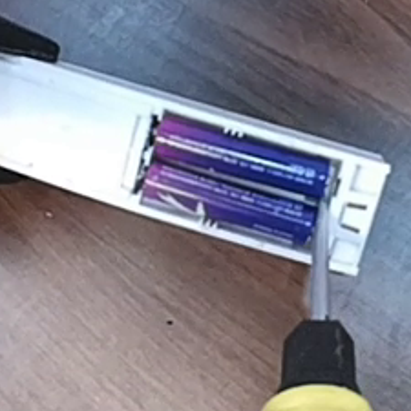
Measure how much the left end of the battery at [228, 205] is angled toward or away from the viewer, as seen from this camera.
3 degrees away.
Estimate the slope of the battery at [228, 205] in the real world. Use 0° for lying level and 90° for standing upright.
8 degrees.
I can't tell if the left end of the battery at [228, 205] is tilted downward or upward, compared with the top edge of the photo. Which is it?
Up.
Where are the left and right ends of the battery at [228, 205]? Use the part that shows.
[142, 181] and [313, 227]
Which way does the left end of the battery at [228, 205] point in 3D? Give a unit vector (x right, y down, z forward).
(-0.96, -0.26, 0.09)
